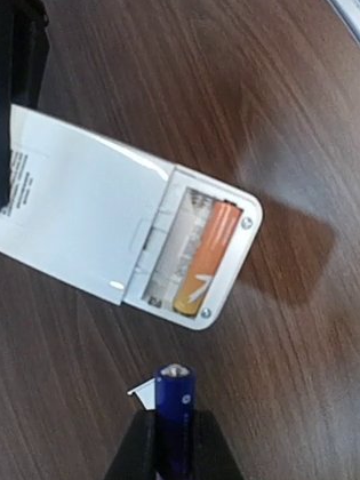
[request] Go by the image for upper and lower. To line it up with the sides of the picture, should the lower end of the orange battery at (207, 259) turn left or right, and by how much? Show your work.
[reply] Ends: lower (182, 314); upper (231, 204)
Result: Turn it right by 24 deg.
